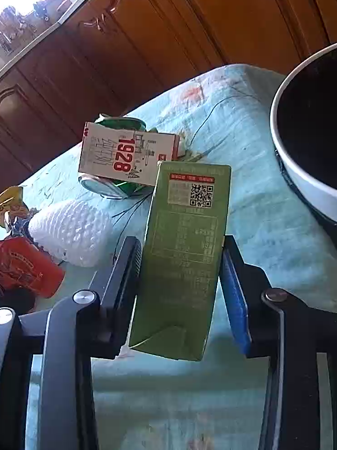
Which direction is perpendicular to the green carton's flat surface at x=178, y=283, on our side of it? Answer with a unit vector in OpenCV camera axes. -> x=-0.15, y=-0.18, z=-0.97
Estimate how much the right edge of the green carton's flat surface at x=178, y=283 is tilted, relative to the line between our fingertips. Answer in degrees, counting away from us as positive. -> -7
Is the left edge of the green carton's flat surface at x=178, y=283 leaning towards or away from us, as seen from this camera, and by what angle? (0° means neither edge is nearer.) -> Away by 7°.
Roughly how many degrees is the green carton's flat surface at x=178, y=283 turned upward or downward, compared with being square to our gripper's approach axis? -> Up by 36°.
